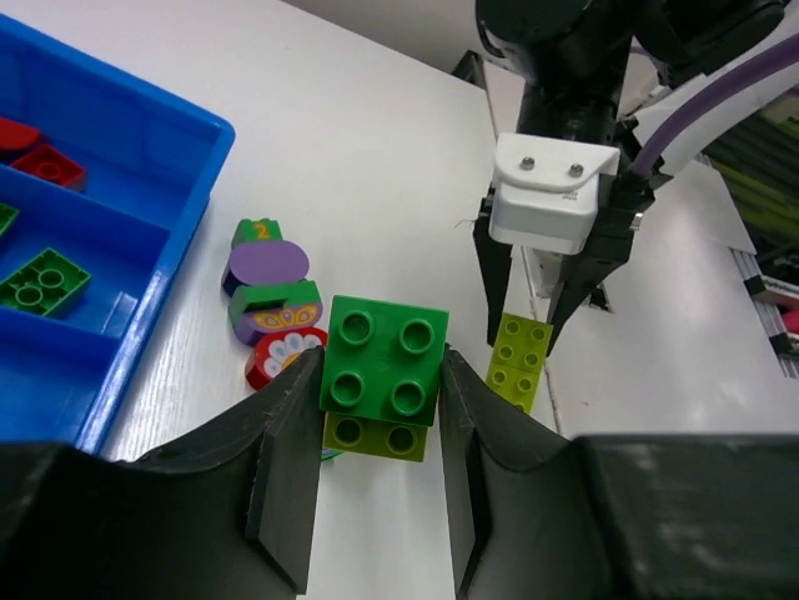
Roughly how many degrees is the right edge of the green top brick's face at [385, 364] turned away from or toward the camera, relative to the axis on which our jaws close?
2 degrees toward the camera
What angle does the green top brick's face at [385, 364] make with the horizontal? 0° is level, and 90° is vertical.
37 degrees
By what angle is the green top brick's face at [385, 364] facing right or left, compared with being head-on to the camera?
4 degrees left
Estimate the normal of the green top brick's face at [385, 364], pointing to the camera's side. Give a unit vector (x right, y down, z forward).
(-0.04, -0.10, -0.99)
